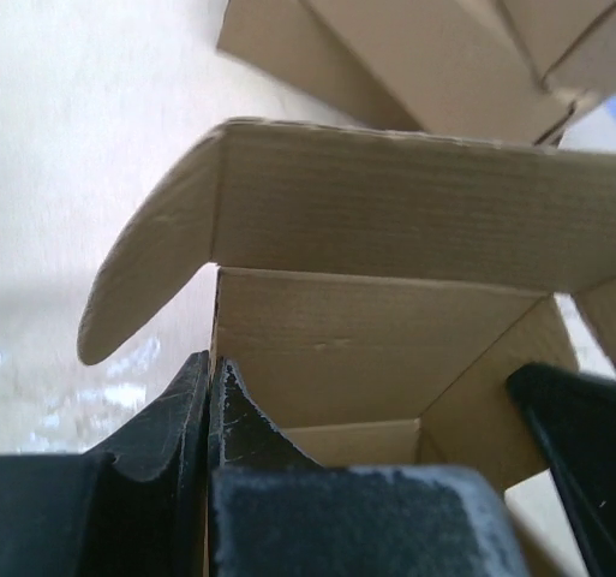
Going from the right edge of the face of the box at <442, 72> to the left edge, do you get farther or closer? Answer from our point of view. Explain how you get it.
Normal (right, down, forward): x=-0.63, y=0.38, z=-0.68
Result: Farther.

